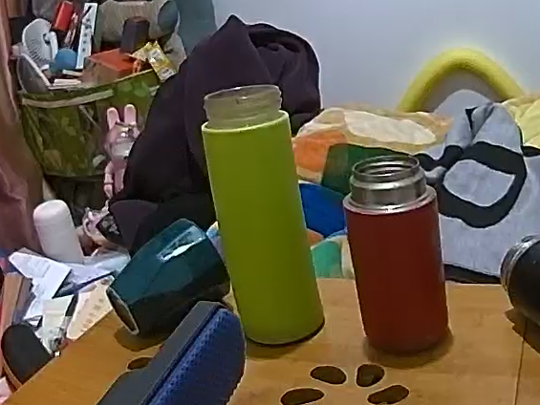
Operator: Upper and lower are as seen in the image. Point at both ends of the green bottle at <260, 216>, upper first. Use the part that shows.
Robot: <237, 88> and <290, 343>
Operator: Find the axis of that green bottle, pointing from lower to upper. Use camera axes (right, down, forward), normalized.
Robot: [-0.18, -0.94, -0.29]
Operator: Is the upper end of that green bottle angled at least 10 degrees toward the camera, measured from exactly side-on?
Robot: yes
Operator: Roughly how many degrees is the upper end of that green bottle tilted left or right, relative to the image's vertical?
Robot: 12 degrees left
